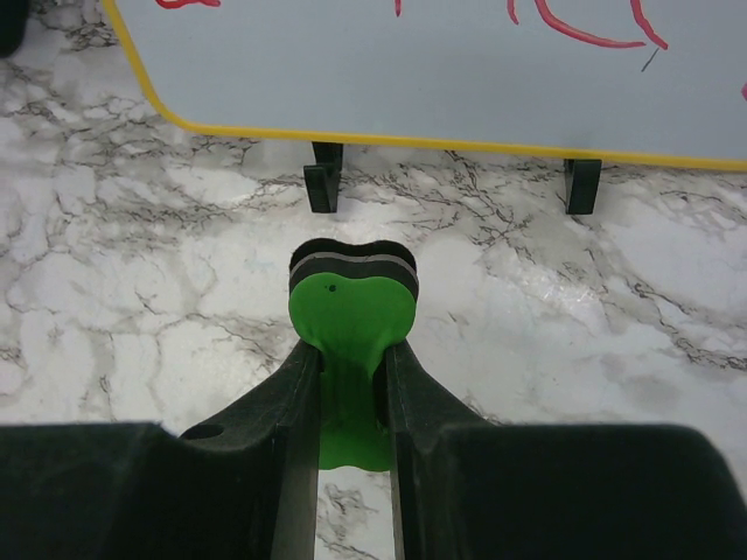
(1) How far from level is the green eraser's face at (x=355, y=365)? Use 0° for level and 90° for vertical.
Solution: 33 deg
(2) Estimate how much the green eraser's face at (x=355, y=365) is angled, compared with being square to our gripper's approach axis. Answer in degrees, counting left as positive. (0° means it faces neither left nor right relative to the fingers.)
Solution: -2
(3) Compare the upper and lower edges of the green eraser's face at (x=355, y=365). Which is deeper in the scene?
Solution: lower
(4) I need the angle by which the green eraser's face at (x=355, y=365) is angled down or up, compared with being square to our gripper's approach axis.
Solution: 24 deg up
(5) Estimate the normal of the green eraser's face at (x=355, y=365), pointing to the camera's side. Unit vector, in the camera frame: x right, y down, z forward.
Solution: x=0.02, y=0.43, z=-0.90
